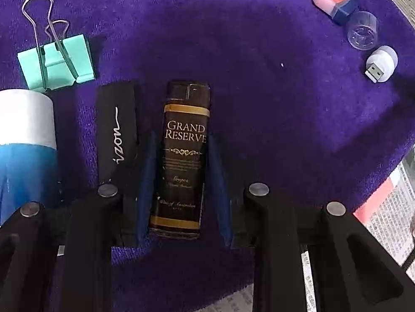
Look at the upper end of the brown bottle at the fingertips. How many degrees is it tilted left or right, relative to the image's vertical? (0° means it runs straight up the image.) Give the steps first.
Ends: upper (189, 81); lower (174, 237)
Result: right by 6°
